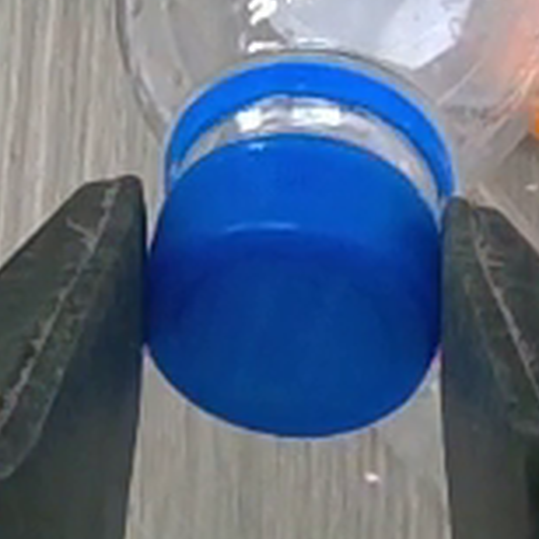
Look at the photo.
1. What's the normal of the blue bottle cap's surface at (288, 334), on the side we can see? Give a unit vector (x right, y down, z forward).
x=-0.02, y=0.60, z=-0.80
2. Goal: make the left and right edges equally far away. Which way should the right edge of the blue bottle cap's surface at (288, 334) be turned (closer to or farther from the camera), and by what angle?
turn it 1° farther from the camera
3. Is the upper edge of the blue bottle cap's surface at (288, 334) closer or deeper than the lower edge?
closer
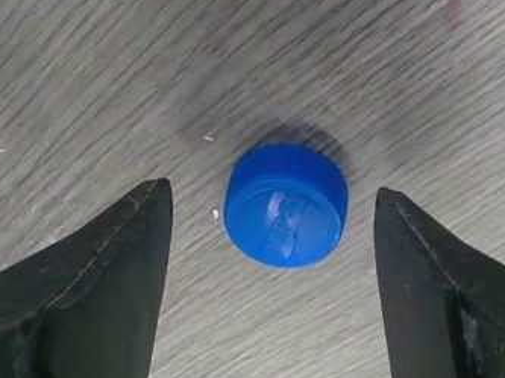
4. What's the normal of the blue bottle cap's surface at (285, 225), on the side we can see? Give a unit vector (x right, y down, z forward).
x=-0.16, y=0.51, z=-0.85
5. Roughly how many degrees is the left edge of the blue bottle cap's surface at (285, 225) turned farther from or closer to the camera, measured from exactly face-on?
8° farther
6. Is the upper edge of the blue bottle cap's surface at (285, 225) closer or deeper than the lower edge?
closer
